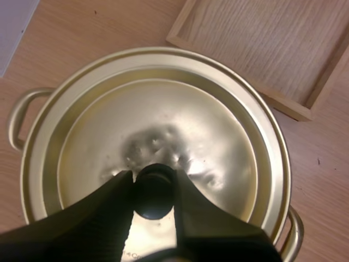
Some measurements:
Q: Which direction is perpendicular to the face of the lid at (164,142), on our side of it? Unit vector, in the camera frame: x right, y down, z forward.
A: [-0.01, 0.04, -1.00]
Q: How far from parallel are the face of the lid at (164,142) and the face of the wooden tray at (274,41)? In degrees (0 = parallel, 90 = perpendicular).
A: 2 deg
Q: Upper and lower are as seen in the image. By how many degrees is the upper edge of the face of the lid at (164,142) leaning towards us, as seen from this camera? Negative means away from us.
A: 5
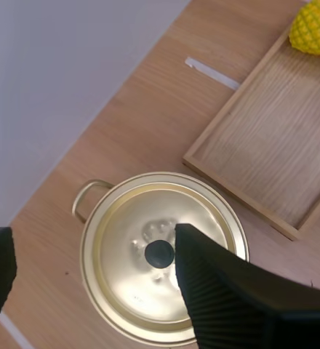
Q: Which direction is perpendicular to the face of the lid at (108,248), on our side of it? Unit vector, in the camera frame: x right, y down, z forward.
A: [-0.11, -0.22, -0.97]
